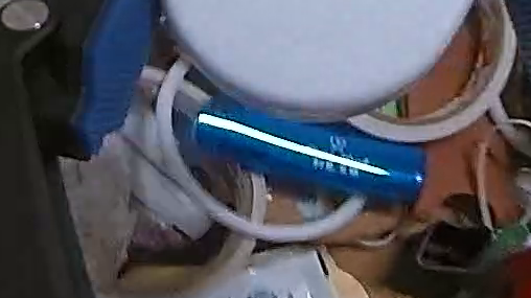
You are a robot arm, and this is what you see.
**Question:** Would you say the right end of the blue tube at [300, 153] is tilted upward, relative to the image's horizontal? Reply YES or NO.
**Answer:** NO

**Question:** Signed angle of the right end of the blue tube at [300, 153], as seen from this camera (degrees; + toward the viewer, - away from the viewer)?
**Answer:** -15

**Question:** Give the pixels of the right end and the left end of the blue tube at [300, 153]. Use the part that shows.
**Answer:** [424, 180] and [179, 116]

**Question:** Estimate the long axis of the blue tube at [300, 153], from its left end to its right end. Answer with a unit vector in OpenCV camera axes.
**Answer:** [0.94, 0.28, 0.19]

